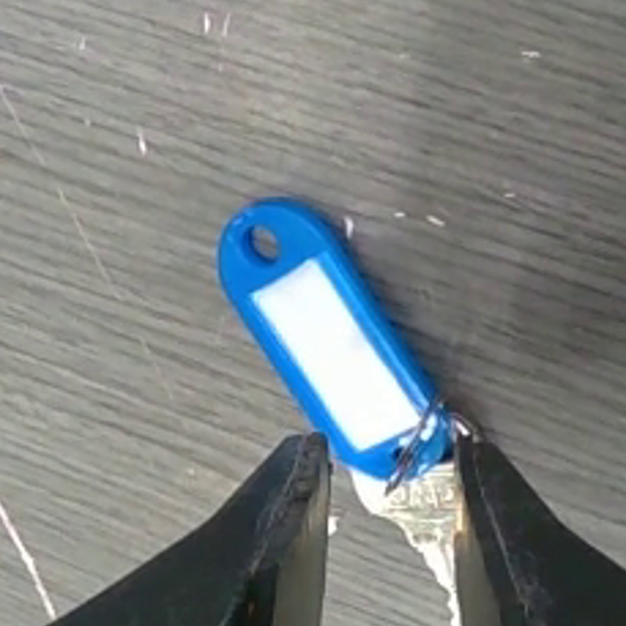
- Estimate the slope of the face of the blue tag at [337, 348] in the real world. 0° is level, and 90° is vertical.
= 2 deg
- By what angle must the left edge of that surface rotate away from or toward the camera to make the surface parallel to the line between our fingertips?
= turn it 18 deg toward the camera
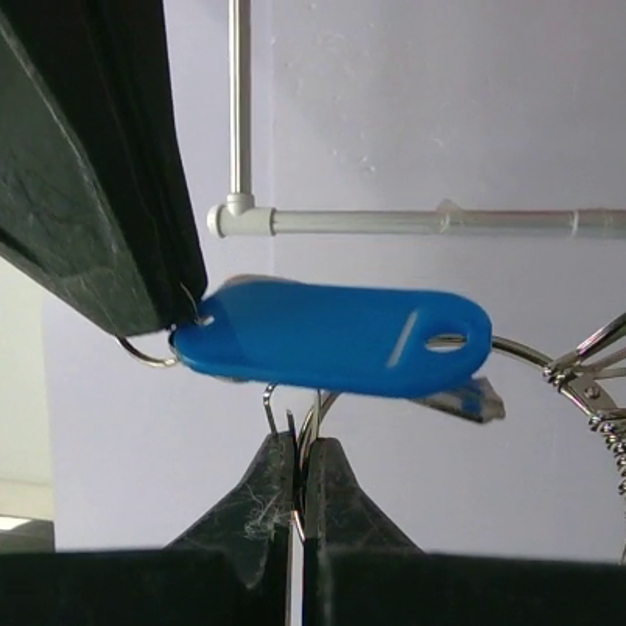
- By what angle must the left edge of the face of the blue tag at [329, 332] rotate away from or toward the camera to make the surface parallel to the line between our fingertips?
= turn it 10 deg toward the camera
